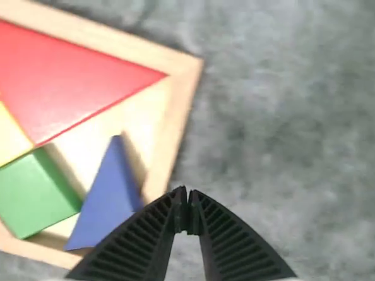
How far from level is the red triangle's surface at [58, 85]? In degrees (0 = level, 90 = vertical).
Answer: 1°
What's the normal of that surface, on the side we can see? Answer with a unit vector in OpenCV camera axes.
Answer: (-0.07, 0.21, -0.97)
